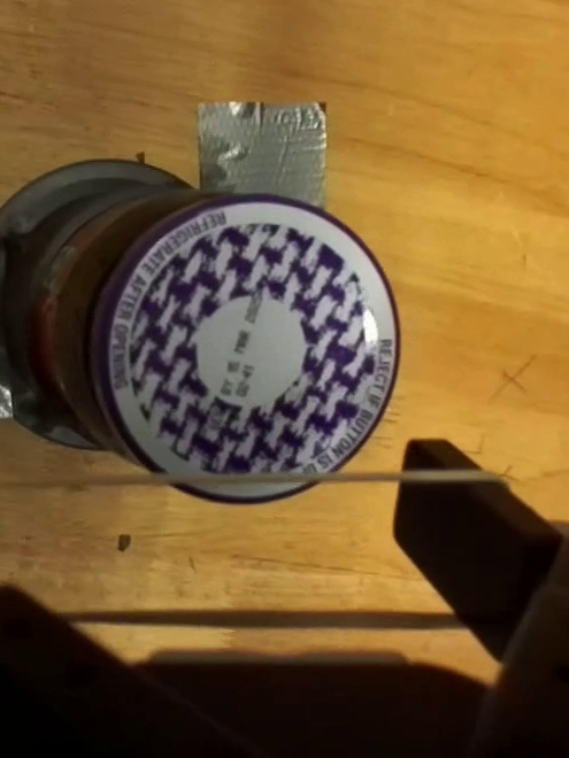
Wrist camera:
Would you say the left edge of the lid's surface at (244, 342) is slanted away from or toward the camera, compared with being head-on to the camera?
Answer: toward
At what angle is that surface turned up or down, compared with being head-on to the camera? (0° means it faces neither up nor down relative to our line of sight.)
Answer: 8 degrees down
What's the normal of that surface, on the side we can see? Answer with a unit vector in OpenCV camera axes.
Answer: (0.41, 0.17, -0.90)
